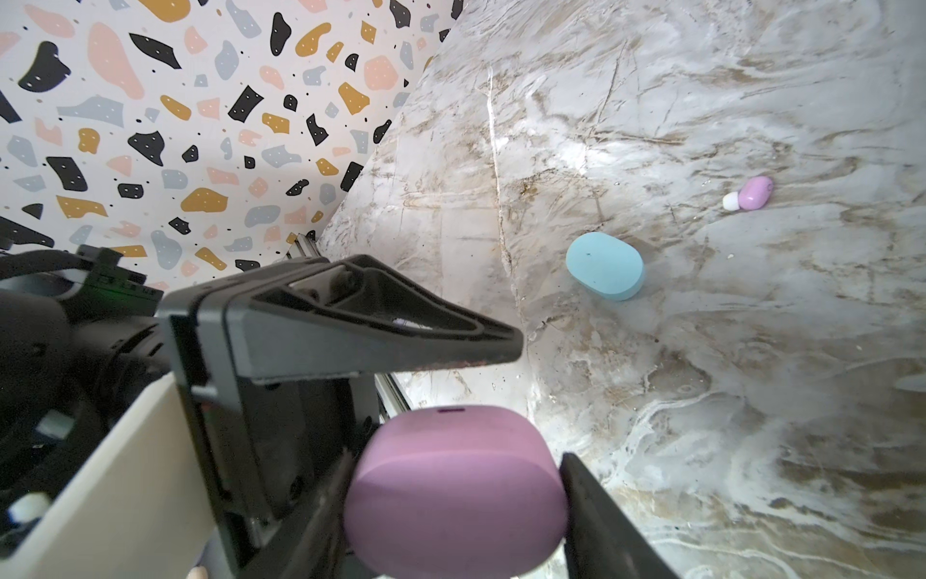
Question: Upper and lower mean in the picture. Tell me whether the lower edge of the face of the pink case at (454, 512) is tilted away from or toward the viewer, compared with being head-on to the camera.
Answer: Away.

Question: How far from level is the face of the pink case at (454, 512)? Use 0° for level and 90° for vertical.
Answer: 43 deg.

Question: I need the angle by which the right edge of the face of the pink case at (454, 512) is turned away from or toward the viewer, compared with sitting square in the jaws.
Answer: 2 deg toward.

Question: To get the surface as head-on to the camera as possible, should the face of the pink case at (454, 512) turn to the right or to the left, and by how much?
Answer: Turn it 2 deg right.

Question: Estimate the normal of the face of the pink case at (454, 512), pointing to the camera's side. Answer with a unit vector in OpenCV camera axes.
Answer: x=0.00, y=0.11, z=-0.99

